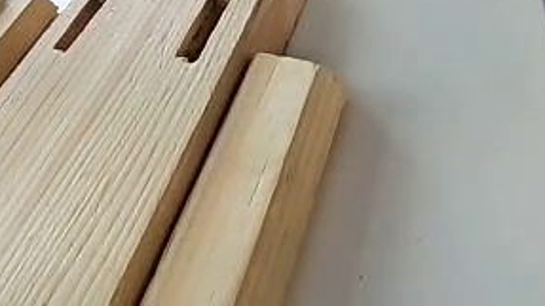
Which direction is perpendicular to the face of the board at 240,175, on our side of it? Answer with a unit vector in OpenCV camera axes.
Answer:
x=-0.41, y=-0.50, z=-0.76
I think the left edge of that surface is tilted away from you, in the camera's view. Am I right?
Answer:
yes
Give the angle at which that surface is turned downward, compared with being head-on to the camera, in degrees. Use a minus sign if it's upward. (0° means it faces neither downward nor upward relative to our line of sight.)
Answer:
-32
